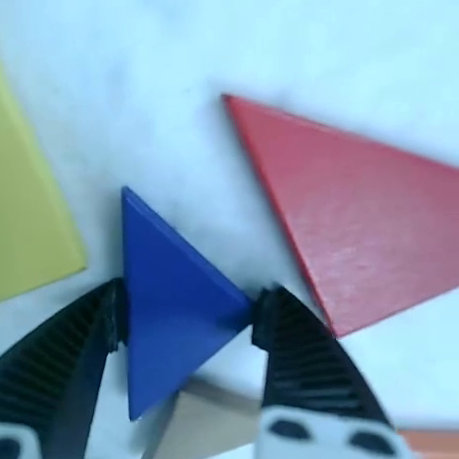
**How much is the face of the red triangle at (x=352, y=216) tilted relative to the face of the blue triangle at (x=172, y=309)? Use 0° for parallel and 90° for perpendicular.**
2 degrees.

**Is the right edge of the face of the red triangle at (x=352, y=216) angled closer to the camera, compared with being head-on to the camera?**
Nope.

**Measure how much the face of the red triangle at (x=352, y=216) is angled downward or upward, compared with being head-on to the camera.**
Down by 18 degrees.

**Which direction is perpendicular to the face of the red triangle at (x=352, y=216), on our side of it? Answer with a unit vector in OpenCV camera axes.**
(0.12, 0.31, -0.94)

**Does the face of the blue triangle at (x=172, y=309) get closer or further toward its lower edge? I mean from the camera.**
Further.

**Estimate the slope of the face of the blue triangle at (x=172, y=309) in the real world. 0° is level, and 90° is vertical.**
1 degree.

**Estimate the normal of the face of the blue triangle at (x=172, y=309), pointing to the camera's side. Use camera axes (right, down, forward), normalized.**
(0.14, 0.33, -0.93)

